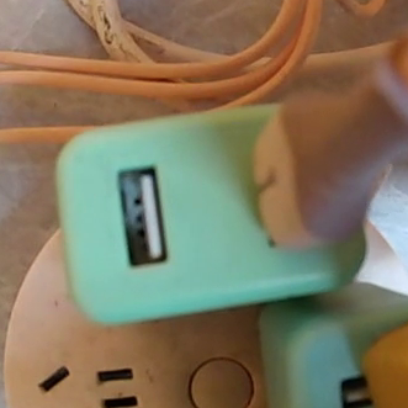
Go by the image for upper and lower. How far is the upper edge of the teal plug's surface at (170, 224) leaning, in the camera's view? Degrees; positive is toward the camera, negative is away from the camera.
-4
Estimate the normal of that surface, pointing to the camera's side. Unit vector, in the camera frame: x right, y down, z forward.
[0.05, -0.11, -0.99]
